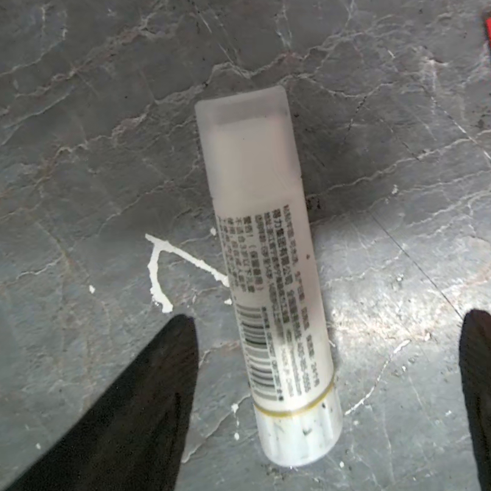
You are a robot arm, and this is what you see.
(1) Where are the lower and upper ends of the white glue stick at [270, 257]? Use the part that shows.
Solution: [307, 463] and [241, 93]
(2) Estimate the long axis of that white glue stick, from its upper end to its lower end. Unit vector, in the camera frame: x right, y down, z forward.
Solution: x=0.21, y=0.91, z=0.36
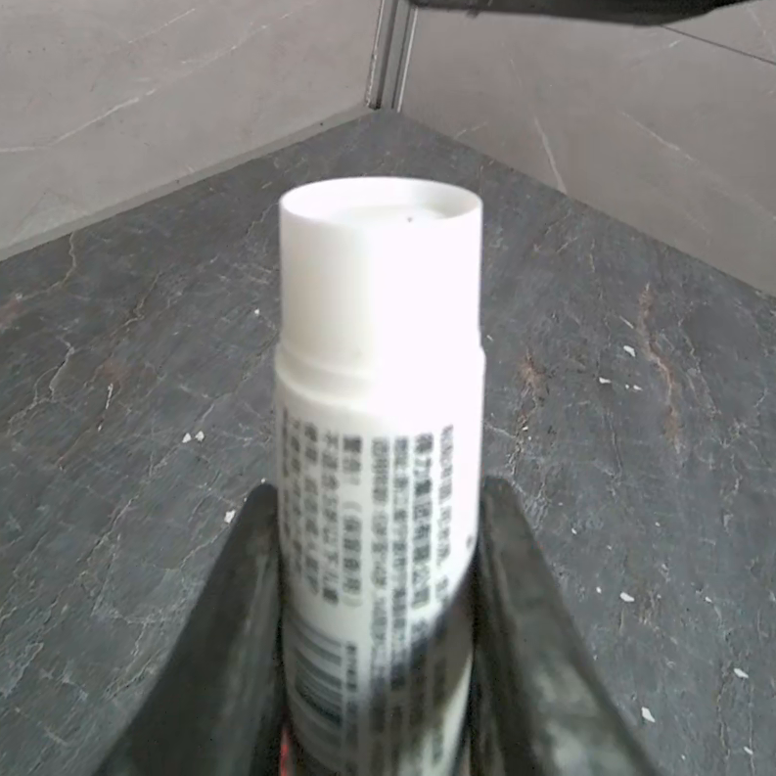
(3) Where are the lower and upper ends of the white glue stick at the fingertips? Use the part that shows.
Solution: [381, 775] and [381, 178]
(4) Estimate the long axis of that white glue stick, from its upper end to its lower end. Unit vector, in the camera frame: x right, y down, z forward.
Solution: x=0.00, y=0.92, z=0.40
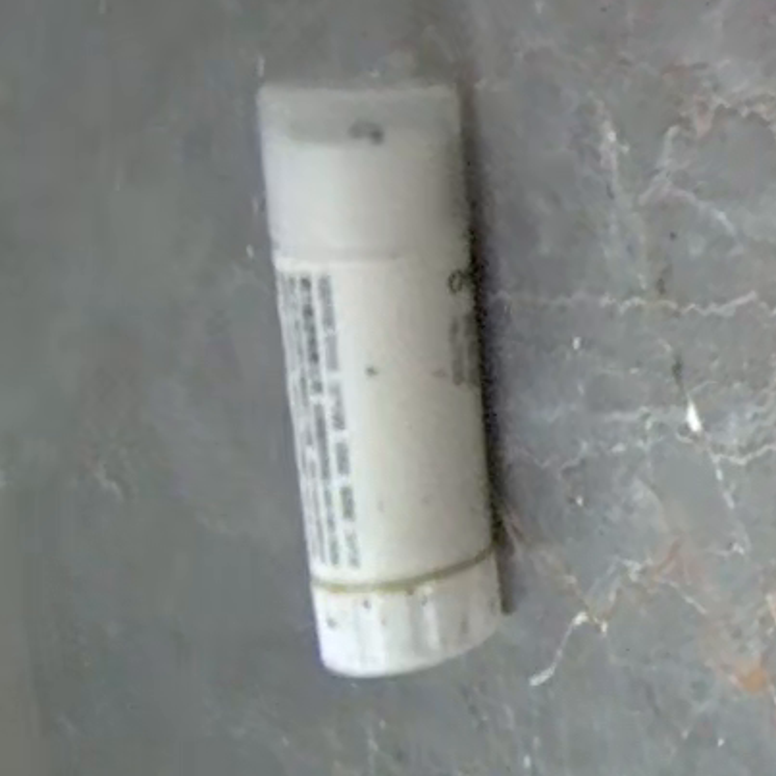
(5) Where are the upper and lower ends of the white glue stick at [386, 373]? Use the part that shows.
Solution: [372, 77] and [400, 673]
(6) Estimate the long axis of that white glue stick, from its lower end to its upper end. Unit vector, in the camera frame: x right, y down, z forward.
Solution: x=-0.07, y=-0.97, z=-0.25
